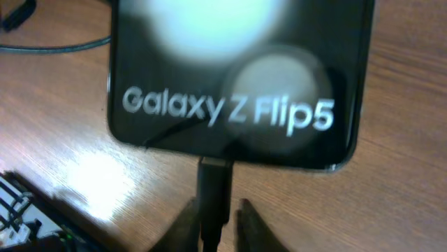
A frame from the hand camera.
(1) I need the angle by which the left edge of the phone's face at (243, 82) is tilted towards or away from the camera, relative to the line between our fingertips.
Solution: 10 degrees away
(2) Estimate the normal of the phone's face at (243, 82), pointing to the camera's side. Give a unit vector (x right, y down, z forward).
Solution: (-0.17, 0.03, -0.98)
